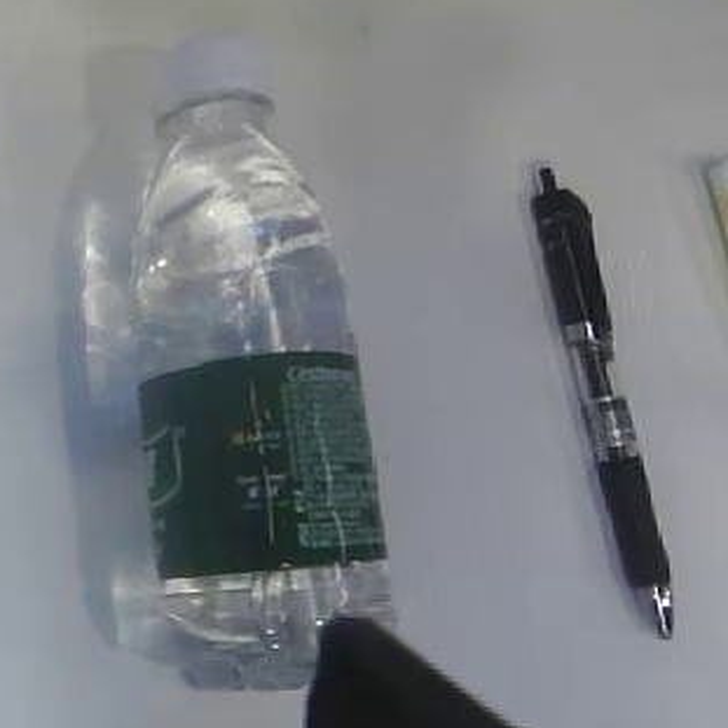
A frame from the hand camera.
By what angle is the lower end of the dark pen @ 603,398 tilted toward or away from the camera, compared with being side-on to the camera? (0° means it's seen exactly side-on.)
Toward by 5°.
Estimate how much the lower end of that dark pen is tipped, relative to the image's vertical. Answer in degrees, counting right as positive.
13
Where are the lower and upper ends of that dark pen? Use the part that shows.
660,638 and 548,167
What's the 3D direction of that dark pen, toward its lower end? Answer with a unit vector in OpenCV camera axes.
[0.19, 0.97, -0.14]
